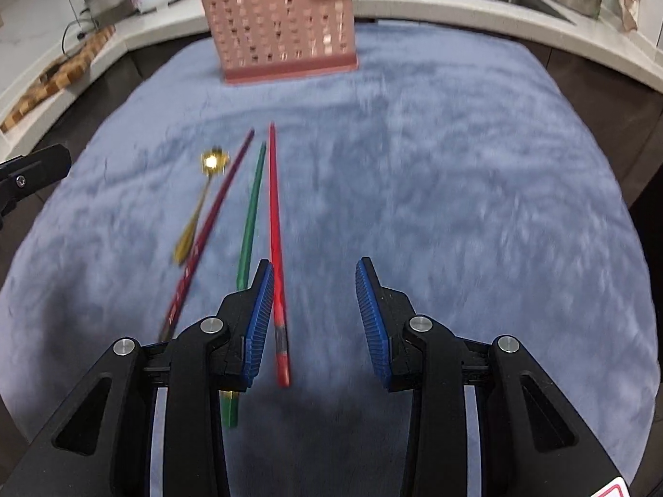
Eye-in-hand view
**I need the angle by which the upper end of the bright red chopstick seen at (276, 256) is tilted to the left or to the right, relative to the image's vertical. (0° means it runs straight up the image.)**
3° left.

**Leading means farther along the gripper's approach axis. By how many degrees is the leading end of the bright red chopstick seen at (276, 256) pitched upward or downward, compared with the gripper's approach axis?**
35° up.

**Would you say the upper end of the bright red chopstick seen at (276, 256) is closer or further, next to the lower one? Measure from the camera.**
Further.

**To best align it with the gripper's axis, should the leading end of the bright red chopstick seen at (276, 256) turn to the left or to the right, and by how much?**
Turn it 8° right.

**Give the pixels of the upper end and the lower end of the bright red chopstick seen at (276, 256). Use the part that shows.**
(272, 122) and (286, 387)

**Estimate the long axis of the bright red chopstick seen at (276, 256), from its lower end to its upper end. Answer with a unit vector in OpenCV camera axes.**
(-0.15, -0.86, 0.49)

